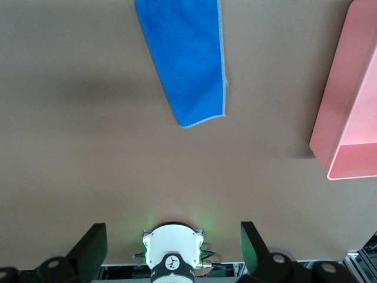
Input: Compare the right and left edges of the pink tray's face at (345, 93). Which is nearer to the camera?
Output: right
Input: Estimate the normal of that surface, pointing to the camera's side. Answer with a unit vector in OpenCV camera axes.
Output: x=-1.00, y=0.03, z=0.07
